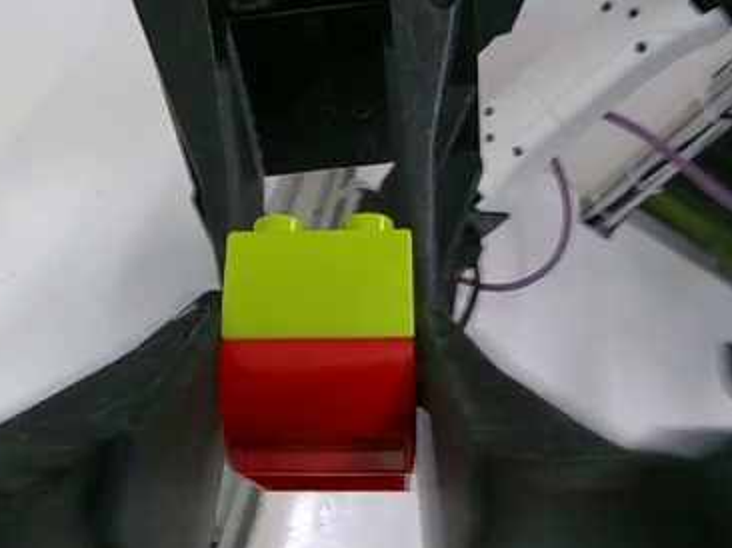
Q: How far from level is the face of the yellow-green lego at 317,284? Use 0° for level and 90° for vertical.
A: 38 deg
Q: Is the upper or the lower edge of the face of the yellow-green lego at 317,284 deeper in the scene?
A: Upper
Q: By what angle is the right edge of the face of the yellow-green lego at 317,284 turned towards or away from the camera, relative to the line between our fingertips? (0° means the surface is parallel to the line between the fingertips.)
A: Towards by 4 deg
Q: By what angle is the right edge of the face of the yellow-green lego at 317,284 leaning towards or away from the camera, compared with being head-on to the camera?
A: Towards by 7 deg
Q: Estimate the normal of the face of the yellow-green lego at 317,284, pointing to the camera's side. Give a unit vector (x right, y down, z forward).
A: [-0.06, -0.35, -0.94]
